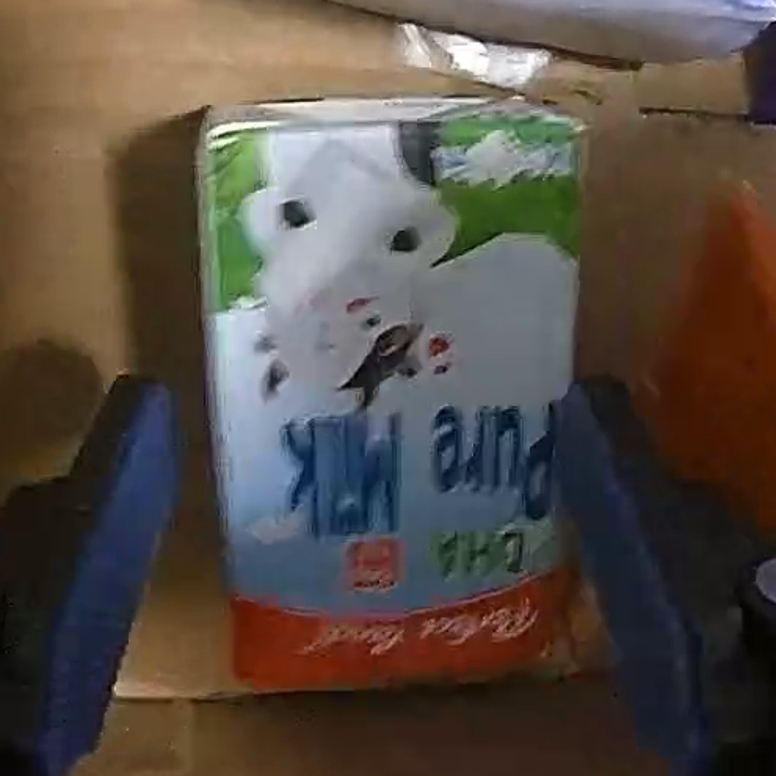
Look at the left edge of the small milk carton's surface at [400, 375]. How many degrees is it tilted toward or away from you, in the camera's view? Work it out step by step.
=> Normal (right, down, forward): [0.16, 0.44, -0.89]
Result: Toward by 11°
